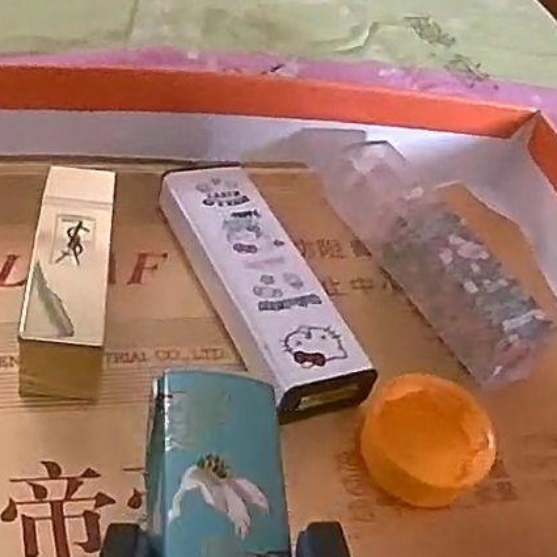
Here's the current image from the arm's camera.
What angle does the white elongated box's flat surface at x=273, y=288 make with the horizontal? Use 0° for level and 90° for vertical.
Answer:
2°.
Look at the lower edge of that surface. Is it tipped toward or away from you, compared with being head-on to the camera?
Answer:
Toward.
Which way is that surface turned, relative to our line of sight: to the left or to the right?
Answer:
Right.
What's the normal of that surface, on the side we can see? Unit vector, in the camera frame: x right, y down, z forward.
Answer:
[0.22, -0.70, -0.68]
